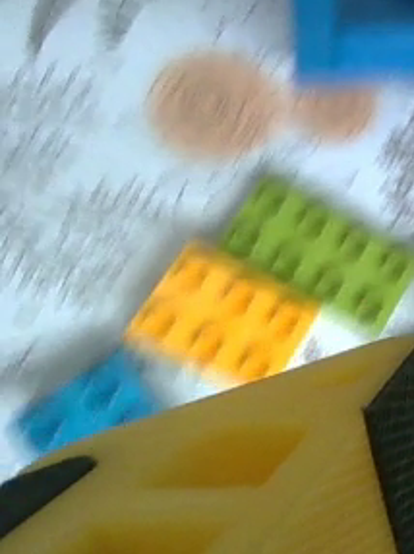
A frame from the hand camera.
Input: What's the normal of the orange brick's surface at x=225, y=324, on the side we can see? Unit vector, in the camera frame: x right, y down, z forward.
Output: x=-0.09, y=0.04, z=-1.00
